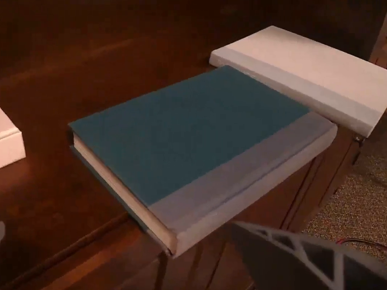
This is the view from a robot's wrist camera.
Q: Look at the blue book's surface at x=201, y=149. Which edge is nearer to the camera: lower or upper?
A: Lower.
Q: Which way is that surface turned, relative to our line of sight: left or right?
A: Right.
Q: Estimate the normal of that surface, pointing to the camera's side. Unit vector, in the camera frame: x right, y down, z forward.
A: [0.17, -0.76, -0.63]
